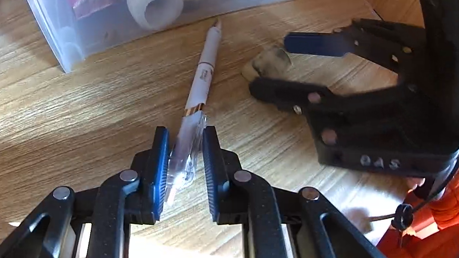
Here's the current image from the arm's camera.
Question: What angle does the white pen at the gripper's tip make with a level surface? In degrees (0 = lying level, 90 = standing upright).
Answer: 1°.

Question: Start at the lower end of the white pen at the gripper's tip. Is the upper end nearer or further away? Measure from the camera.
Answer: Further away.

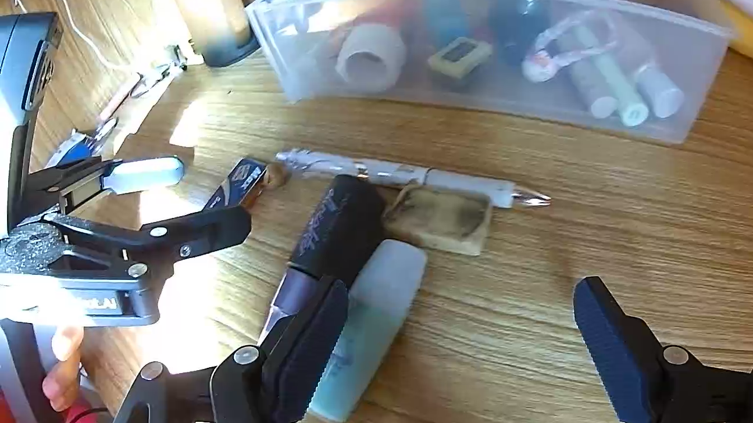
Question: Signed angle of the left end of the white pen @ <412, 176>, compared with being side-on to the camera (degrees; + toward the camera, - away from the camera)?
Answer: -26

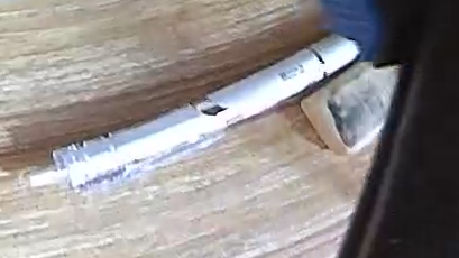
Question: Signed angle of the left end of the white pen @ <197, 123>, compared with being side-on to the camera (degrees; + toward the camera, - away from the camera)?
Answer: 14

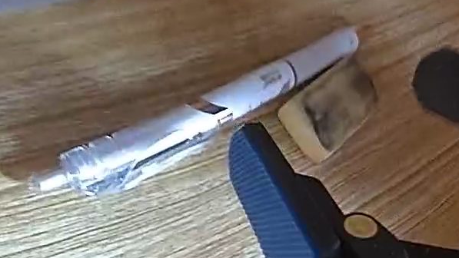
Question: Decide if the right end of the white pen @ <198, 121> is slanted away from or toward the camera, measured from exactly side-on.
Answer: Away from the camera.

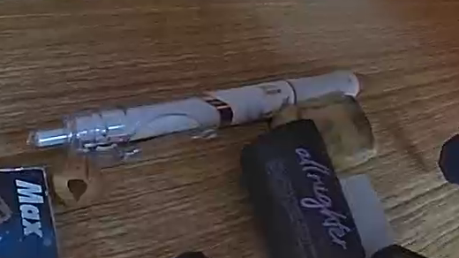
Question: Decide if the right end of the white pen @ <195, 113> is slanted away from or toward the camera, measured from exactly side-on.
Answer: Away from the camera.

